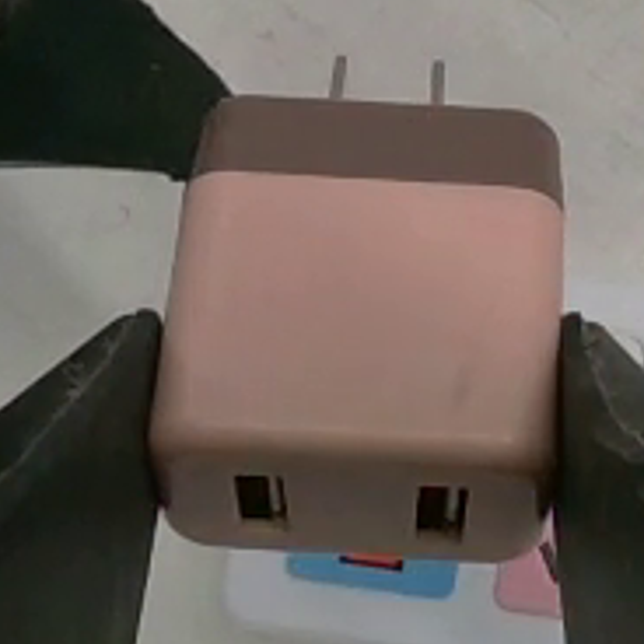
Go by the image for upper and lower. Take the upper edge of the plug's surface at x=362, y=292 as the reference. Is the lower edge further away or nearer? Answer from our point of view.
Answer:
Nearer
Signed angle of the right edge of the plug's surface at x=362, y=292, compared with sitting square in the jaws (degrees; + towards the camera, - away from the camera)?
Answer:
-1
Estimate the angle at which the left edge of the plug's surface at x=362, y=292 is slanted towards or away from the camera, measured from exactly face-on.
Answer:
1° away
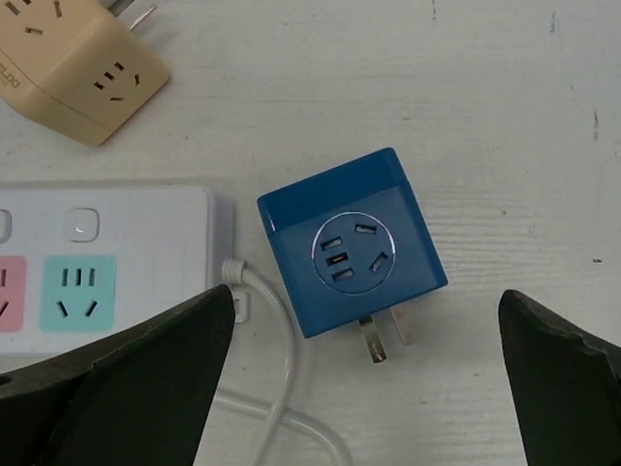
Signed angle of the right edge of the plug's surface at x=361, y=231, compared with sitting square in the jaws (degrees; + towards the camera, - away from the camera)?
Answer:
2
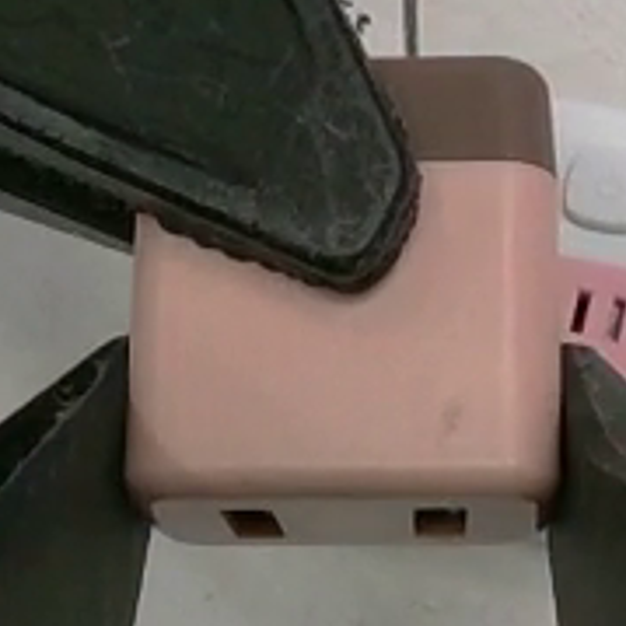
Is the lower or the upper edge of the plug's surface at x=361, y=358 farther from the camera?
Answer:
Upper
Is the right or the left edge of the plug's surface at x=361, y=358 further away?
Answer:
Left
